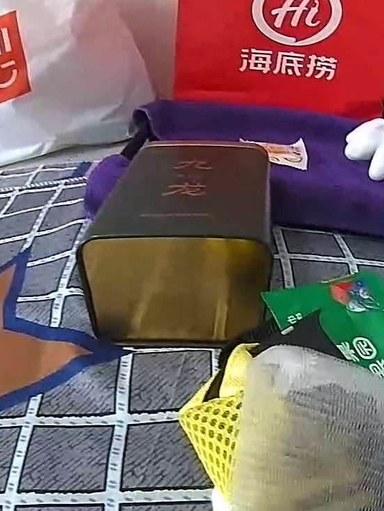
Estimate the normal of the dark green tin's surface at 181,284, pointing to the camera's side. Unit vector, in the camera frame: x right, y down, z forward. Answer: [-0.10, 0.56, -0.82]
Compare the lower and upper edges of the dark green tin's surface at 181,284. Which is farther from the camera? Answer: the lower edge
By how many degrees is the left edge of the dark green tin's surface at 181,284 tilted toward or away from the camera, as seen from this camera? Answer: 8 degrees away from the camera
